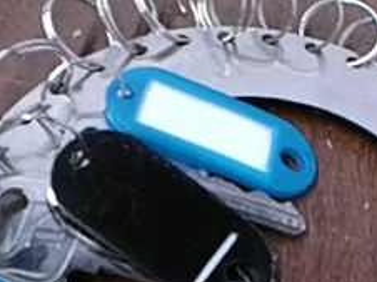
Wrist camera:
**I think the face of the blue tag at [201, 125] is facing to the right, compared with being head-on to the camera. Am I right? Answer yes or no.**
Yes.

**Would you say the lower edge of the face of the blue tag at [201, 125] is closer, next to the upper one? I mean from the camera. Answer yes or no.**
Yes.

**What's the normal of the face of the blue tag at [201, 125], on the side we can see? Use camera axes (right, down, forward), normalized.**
[0.24, -0.56, -0.79]

